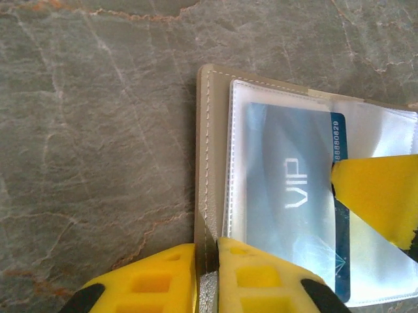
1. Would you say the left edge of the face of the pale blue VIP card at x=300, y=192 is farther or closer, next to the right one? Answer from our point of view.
closer
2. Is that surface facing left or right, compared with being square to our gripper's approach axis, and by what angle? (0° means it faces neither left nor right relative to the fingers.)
right by 22°
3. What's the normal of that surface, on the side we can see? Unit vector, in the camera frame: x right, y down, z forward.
(0.31, -0.07, -0.95)
